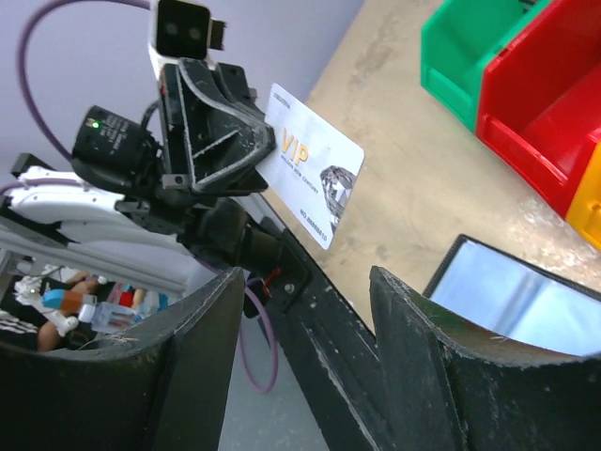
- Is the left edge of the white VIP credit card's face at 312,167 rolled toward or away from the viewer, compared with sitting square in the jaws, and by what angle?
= Away by 56 degrees
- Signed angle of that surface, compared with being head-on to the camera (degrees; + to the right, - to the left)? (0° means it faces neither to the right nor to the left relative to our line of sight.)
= -55
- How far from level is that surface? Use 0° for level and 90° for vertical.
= 27 degrees
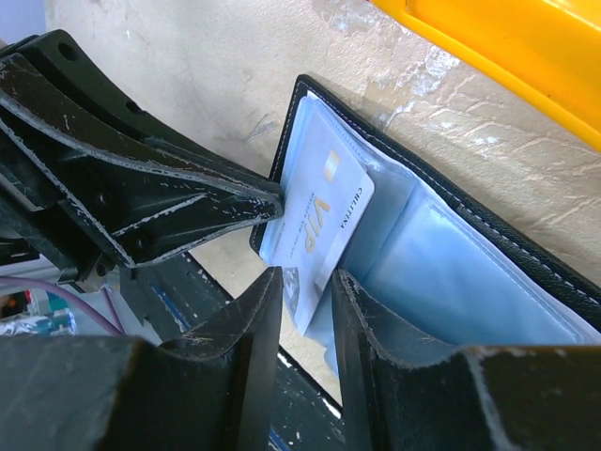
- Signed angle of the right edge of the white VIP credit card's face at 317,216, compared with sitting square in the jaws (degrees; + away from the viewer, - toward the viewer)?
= -64
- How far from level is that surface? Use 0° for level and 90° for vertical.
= 21 degrees
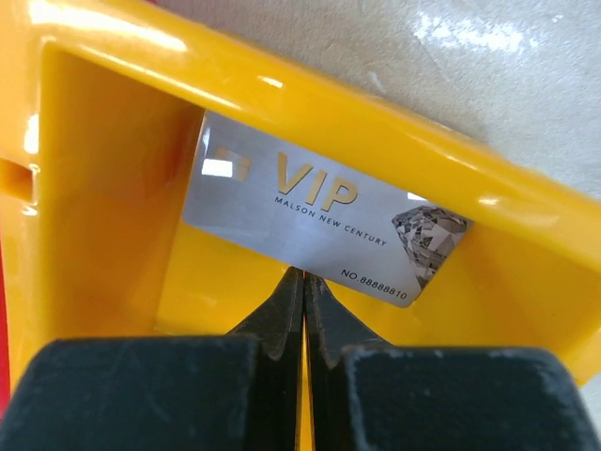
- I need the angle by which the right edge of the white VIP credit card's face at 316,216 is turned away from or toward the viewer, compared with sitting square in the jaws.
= Toward by 5 degrees
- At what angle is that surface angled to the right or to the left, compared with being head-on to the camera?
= Left by 4 degrees
